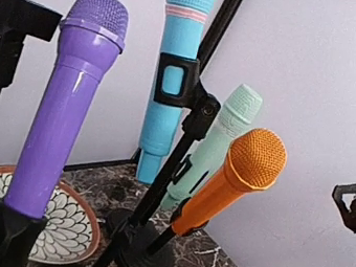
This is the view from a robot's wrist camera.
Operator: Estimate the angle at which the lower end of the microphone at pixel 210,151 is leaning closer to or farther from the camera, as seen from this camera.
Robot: farther by 22°
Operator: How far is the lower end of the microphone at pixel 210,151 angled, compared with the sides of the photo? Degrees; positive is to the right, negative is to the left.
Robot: -37
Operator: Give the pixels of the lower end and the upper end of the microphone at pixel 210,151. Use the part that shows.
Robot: 165,210 and 254,90
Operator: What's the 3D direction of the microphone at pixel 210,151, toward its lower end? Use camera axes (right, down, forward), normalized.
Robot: [-0.52, 0.76, 0.38]
